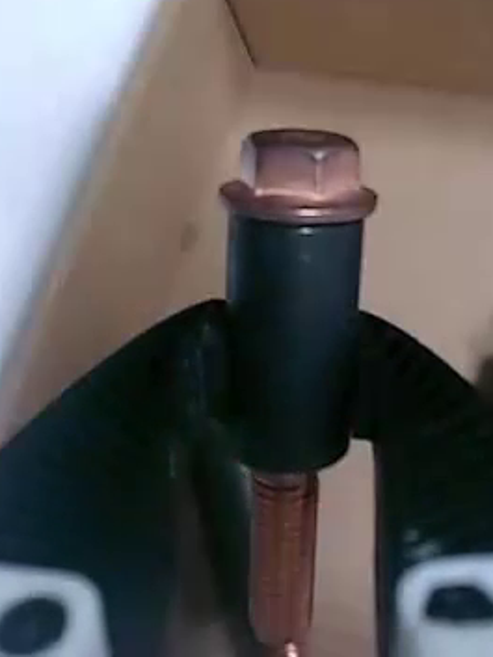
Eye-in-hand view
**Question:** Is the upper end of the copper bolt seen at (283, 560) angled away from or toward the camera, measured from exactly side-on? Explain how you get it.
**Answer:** Ends: upper (286, 473); lower (281, 654)
Axis, lower to upper (right, down, forward): (0.00, -0.88, -0.47)
Result: Toward the camera.

